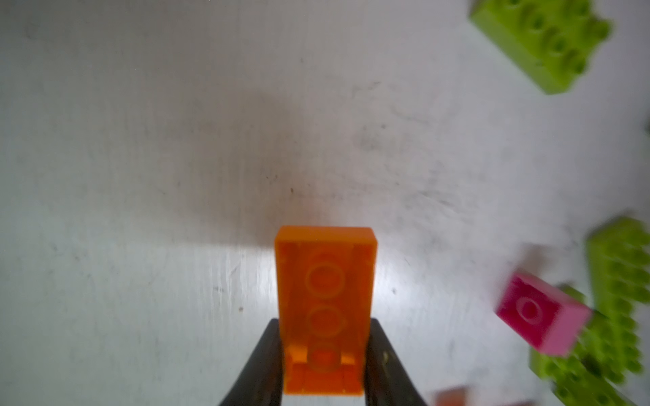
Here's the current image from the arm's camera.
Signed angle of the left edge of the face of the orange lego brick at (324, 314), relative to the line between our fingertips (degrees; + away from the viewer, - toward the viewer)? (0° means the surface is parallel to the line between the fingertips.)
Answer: 0
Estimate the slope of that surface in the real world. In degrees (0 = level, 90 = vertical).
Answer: 8 degrees
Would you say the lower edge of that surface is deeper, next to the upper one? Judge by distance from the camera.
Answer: yes
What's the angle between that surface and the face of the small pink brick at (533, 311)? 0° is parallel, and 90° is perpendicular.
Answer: 82 degrees
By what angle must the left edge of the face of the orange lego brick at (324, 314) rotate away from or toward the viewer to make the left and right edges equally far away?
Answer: 0 degrees
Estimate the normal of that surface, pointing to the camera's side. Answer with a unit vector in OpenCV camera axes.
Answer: x=0.01, y=0.23, z=-0.97
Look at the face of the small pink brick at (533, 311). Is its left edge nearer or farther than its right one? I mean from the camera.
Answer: farther
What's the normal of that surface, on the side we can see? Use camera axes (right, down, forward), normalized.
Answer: x=-0.96, y=-0.20, z=-0.20
